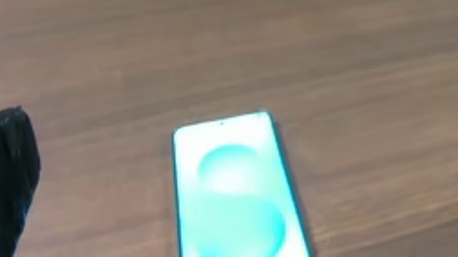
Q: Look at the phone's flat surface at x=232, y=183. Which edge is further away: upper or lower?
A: upper
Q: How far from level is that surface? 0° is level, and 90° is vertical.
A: 1°
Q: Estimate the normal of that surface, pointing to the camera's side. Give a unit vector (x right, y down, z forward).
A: (-0.10, -0.73, -0.67)
